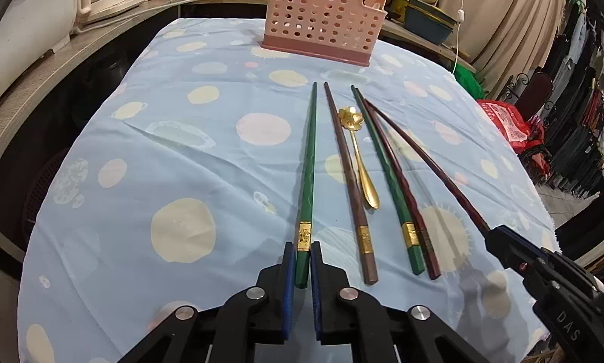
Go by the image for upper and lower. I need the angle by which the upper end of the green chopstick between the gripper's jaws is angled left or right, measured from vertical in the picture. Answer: Right by 4 degrees
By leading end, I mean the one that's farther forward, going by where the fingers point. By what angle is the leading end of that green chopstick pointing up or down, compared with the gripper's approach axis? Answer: Up by 34 degrees
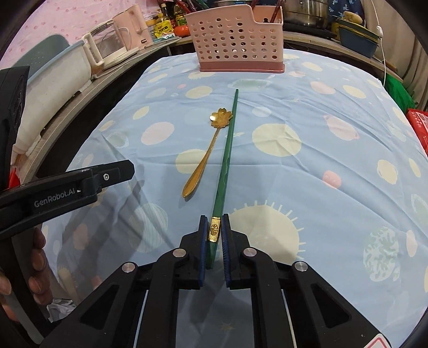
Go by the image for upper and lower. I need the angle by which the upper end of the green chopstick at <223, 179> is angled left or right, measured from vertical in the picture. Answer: Right by 9 degrees
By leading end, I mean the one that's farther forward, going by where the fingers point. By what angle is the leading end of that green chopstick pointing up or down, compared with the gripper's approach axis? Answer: Up by 44 degrees
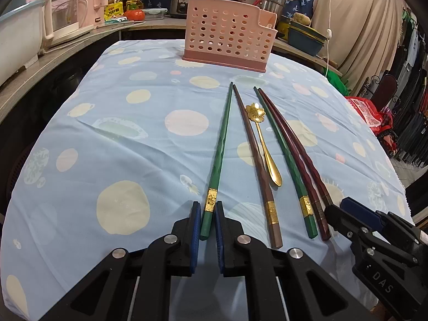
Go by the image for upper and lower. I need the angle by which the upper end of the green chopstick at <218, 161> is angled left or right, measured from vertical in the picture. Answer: Right by 10 degrees
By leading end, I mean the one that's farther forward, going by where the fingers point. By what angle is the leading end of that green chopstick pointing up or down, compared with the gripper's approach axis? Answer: Up by 36 degrees
